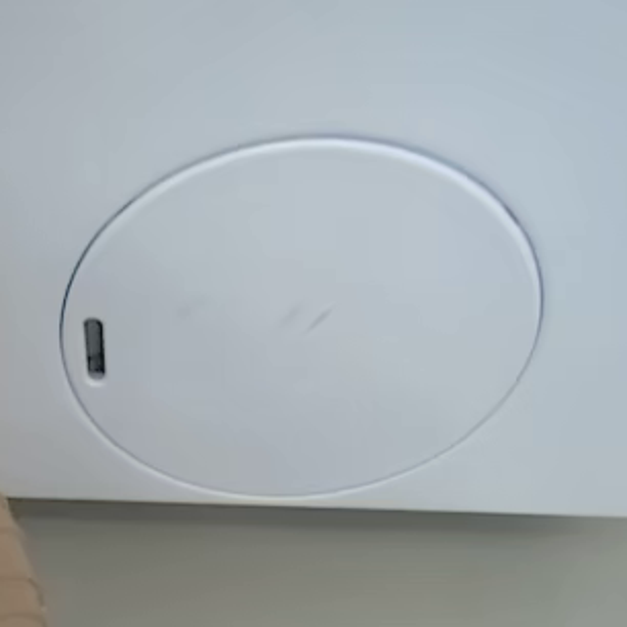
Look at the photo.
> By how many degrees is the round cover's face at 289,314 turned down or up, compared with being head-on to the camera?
45° down
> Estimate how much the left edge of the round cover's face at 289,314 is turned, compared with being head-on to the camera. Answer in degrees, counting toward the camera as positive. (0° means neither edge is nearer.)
1
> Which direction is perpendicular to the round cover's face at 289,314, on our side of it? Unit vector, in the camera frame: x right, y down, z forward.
x=0.03, y=0.71, z=-0.70
